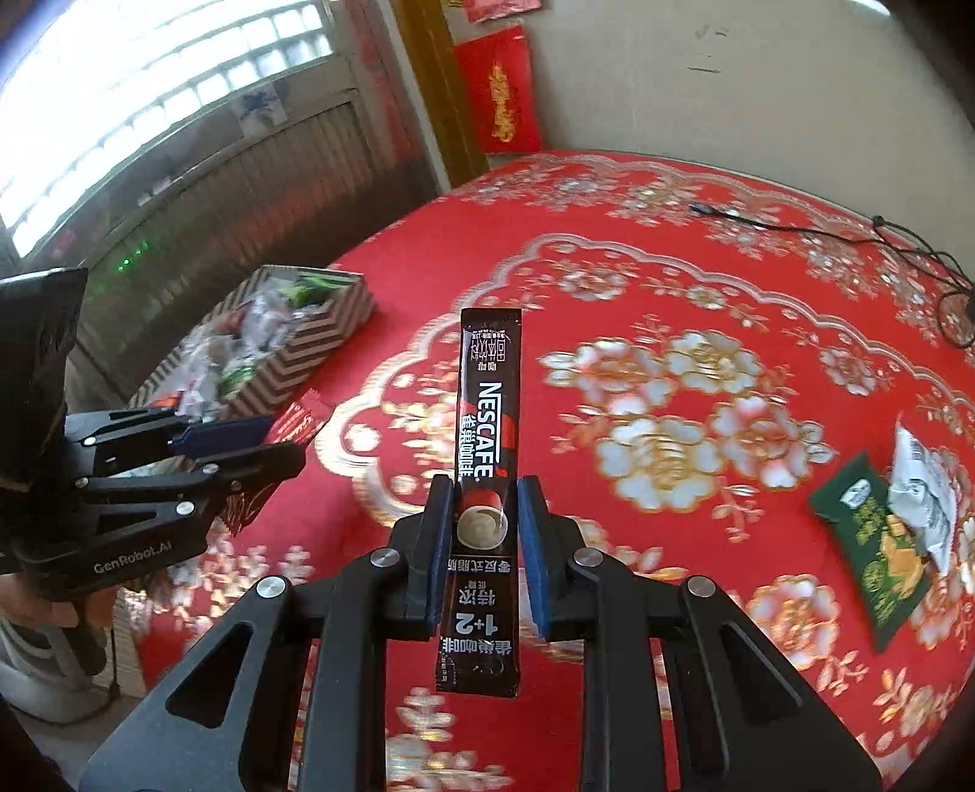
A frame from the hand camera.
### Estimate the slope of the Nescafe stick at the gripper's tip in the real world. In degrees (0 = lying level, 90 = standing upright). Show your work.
Ends: upper (493, 307); lower (476, 697)
Axis, lower to upper (right, down, forward): x=0.04, y=-0.86, z=0.50
Up: x=-0.23, y=-0.63, z=-0.74
Result: 10°

